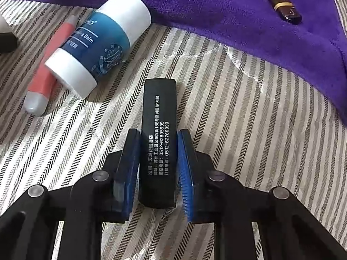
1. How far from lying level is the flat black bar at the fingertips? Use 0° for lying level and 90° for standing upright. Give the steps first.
Ends: upper column 160, row 78; lower column 156, row 208
Axis, lower to upper (right, down, forward): [0.00, -0.97, 0.25]
Up: [0.05, -0.24, -0.97]
Result: 1°
